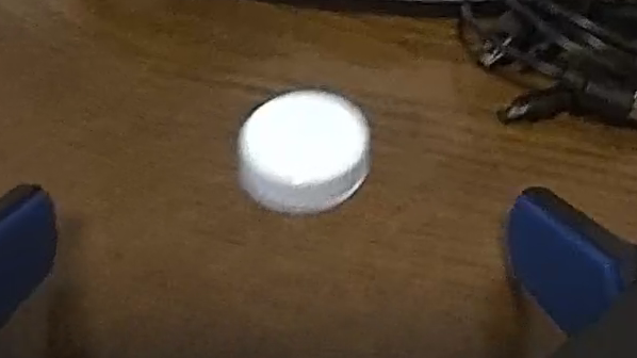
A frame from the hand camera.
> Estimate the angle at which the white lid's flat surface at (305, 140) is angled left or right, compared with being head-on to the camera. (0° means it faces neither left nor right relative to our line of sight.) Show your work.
Normal (right, down, forward): (0.00, -0.62, -0.79)
Result: 1° left
